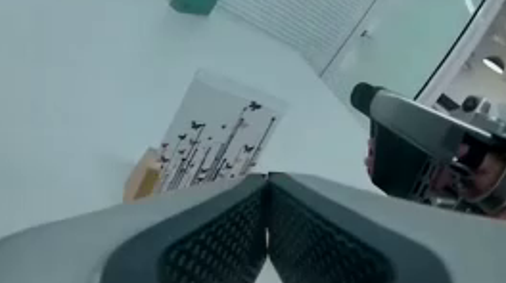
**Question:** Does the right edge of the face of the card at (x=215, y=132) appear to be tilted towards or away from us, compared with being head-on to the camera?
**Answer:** Away from us

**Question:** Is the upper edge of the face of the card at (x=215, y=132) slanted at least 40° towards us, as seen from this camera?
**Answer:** No

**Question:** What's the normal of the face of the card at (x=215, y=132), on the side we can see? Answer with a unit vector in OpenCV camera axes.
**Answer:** x=0.39, y=0.51, z=-0.76

